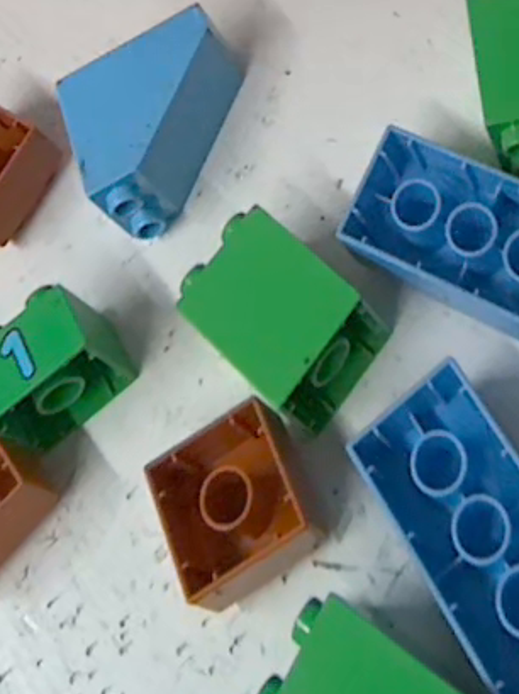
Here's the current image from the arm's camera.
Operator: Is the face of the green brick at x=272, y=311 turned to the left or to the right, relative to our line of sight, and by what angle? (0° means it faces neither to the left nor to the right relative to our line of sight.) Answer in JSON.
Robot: {"direction": "left", "degrees": 20}
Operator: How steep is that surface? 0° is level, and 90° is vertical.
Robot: 1°.
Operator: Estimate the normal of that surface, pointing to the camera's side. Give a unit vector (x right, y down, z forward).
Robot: [-0.34, -0.28, -0.90]
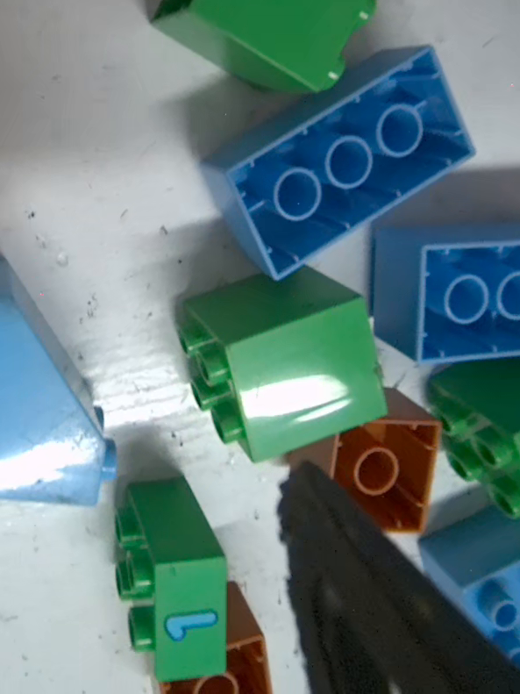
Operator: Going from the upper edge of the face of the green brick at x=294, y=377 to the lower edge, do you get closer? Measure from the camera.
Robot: No.
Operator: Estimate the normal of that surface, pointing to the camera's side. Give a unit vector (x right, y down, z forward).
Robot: [0.41, 0.36, -0.84]
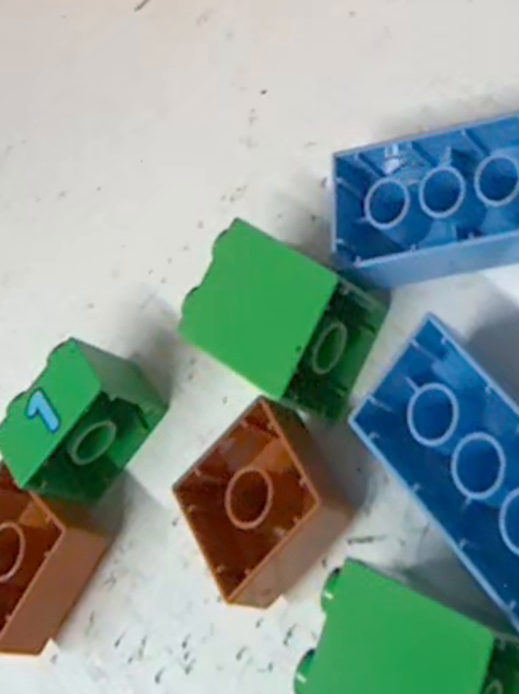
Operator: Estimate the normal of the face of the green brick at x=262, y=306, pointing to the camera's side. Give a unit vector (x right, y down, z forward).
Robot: [-0.50, -0.23, -0.83]
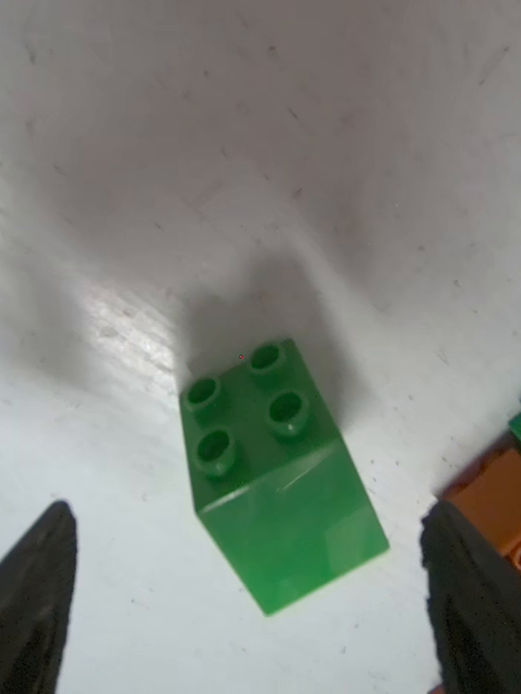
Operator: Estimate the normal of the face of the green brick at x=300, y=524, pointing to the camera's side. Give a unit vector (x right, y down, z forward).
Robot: [0.24, 0.55, -0.80]
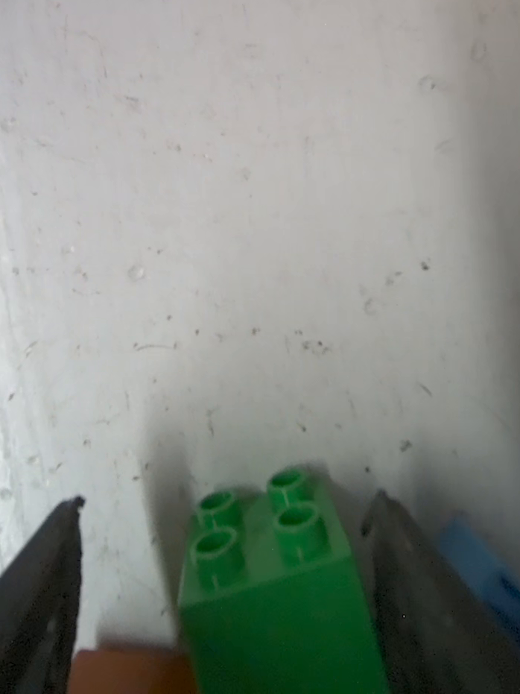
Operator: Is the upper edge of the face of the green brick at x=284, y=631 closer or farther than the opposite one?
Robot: Closer.
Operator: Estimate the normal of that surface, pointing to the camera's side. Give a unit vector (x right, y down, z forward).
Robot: [0.05, 0.09, -0.99]
